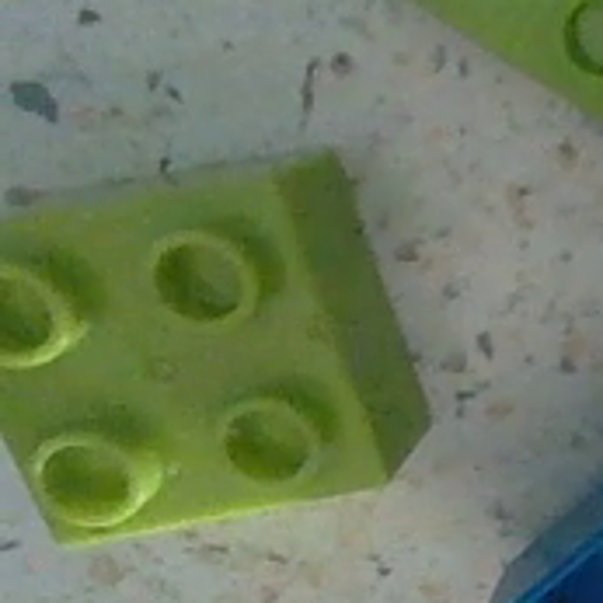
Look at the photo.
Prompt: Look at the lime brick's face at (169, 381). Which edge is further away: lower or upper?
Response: lower

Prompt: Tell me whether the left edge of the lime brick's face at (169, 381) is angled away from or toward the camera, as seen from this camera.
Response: away

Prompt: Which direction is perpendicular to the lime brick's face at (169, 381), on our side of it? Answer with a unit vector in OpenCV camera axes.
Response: (-0.27, 0.21, -0.94)

